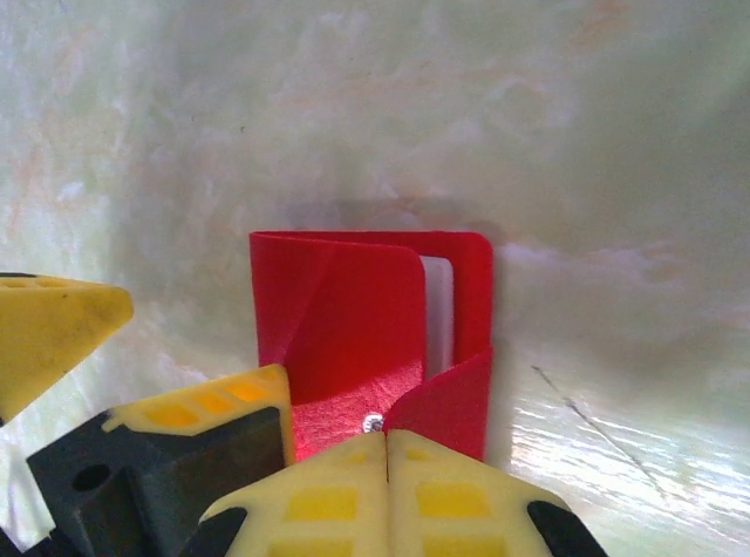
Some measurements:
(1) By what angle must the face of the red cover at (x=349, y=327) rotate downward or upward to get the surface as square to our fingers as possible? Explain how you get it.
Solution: Normal (right, down, forward): (-0.56, 0.14, -0.82)
Fingers: (0.01, -0.42, 0.91)
Result: Turn it 16° down
